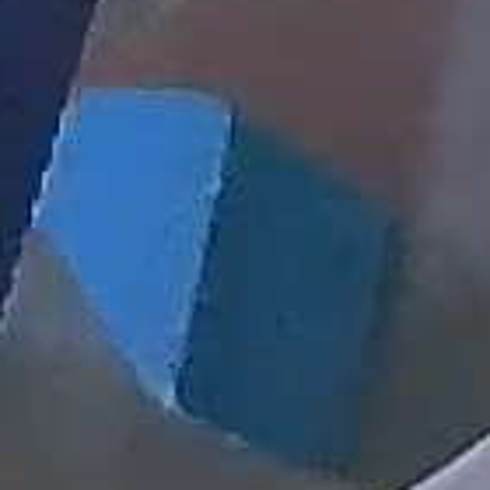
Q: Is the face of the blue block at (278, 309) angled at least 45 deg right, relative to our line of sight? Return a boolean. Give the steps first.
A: Normal (right, down, forward): [0.85, 0.04, -0.52]
Result: True
